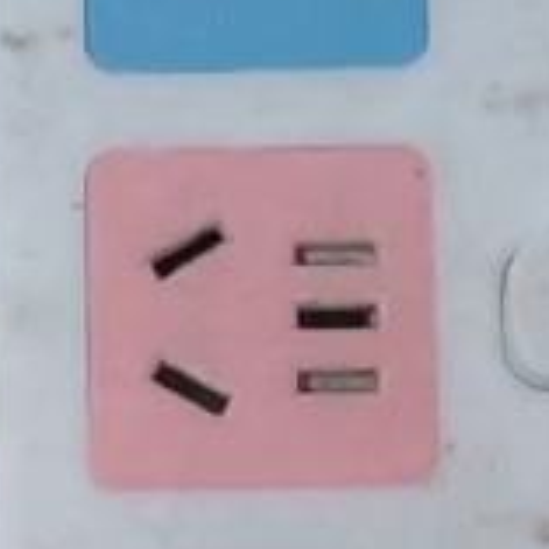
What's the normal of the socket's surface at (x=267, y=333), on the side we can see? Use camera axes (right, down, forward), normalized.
x=0.05, y=-0.36, z=-0.93

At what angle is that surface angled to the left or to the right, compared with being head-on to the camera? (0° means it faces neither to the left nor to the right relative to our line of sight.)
right by 3 deg

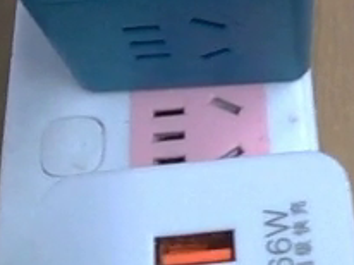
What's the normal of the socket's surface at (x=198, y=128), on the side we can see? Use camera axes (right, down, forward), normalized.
x=-0.20, y=-0.36, z=-0.91

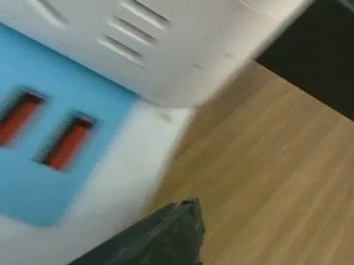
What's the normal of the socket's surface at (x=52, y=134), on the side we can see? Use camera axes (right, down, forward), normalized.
x=0.34, y=-0.40, z=-0.85

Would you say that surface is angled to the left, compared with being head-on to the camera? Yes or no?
no

